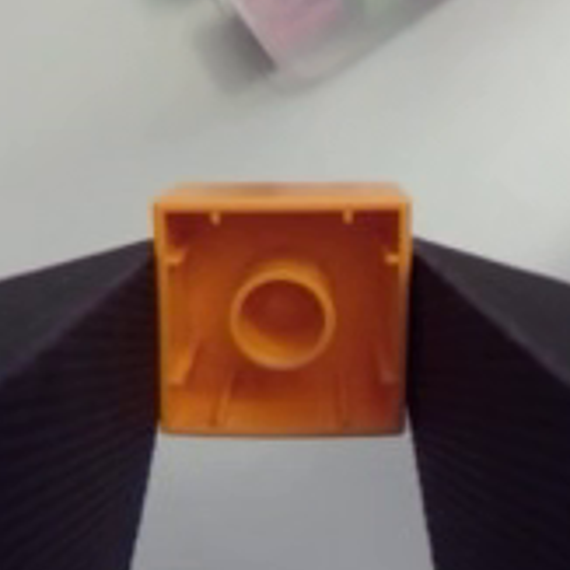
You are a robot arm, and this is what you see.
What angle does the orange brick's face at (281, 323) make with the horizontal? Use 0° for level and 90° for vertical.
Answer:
20 degrees.
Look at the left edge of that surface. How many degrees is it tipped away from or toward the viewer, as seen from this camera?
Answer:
2 degrees away from the viewer.
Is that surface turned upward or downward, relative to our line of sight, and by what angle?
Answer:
13 degrees downward.
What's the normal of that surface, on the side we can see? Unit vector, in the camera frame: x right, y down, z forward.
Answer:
(-0.03, 0.18, -0.98)
